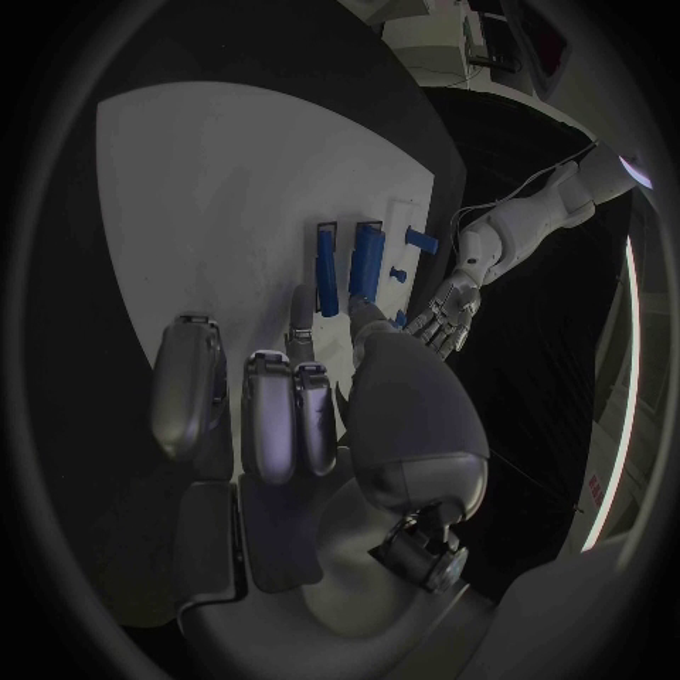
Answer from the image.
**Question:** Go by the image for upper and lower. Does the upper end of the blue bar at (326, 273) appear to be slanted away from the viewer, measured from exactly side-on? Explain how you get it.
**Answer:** Ends: upper (323, 229); lower (329, 316)
Axis, lower to upper (right, down, forward): [-0.06, -0.89, -0.46]
Result: No.

